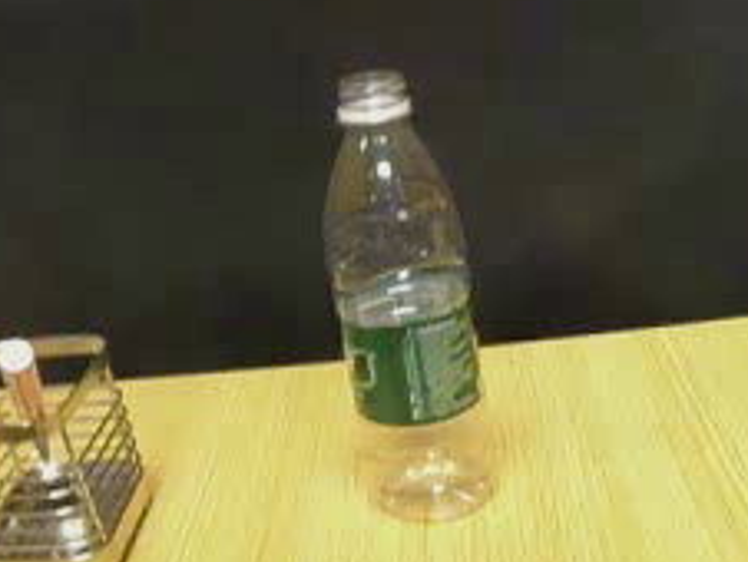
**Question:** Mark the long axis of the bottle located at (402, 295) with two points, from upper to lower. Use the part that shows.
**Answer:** (376, 70) and (432, 519)

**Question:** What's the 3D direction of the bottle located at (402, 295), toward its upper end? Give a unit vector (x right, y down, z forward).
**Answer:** x=-0.11, y=-0.97, z=-0.23

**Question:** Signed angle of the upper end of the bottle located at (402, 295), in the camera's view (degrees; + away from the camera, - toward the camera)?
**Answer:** -15

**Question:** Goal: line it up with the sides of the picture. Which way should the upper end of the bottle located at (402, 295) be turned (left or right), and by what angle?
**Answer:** turn it right by 7 deg

